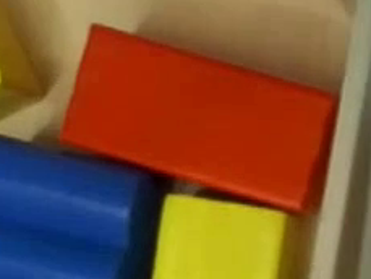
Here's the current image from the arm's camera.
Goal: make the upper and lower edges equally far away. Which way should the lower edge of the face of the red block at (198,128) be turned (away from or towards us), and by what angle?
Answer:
Turn it 7 deg away from us
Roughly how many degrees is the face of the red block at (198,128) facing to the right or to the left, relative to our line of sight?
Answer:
8 deg left
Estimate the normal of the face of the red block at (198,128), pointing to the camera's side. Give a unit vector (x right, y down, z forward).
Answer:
x=-0.16, y=-0.11, z=-0.98
